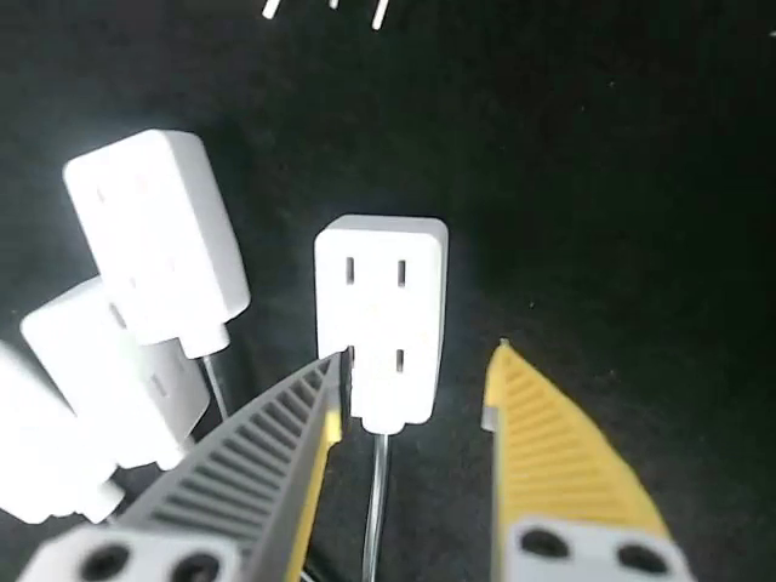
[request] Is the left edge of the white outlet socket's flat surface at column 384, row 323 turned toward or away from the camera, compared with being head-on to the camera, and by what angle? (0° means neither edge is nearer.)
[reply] away from the camera by 11°
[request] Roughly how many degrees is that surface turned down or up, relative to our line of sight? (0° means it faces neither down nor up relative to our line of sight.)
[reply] down by 22°
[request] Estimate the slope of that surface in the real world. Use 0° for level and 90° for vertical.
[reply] 2°
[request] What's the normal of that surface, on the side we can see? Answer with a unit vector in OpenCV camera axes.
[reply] [-0.18, 0.32, -0.93]
